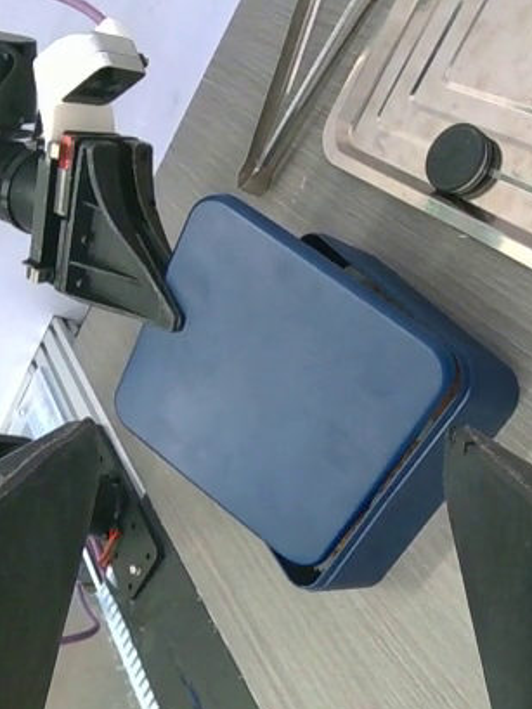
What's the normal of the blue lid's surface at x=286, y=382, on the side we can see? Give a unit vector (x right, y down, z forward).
(-0.49, 0.19, -0.85)
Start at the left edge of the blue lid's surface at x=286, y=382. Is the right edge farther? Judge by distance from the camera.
no
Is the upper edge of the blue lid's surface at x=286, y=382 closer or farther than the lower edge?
closer
